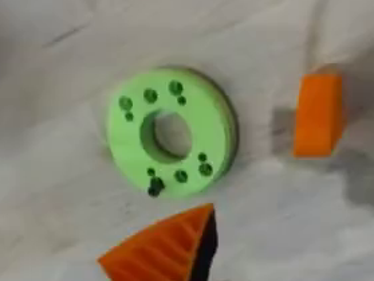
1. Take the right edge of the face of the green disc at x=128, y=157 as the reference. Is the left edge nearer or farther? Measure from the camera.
Farther.
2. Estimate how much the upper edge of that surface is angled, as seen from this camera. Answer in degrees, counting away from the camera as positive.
-15
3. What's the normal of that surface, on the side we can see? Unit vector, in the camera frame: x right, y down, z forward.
x=-0.38, y=0.19, z=-0.91
